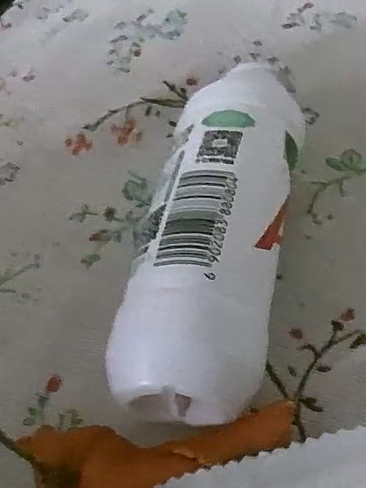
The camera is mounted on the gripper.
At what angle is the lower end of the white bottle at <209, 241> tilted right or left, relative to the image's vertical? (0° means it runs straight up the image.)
13 degrees left.
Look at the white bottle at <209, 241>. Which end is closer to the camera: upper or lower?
The lower end.
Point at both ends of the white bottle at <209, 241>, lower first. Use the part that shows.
<176, 425> and <259, 63>
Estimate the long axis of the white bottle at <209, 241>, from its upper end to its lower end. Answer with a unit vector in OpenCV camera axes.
x=-0.18, y=0.85, z=-0.50
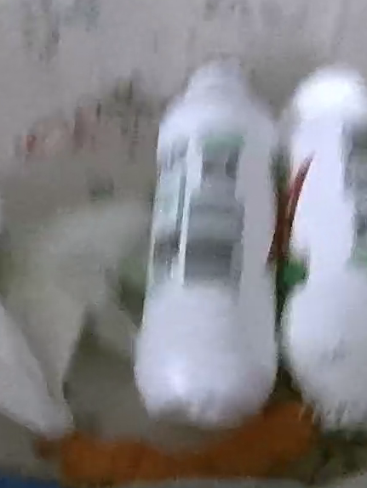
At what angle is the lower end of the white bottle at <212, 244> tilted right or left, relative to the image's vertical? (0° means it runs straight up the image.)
2 degrees left.
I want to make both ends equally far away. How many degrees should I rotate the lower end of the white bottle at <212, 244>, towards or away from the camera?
Turn it 32 degrees away from the camera.
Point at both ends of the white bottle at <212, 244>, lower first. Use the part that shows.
<205, 426> and <219, 62>
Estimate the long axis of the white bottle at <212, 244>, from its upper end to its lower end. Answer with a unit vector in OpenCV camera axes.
x=-0.05, y=0.88, z=-0.48
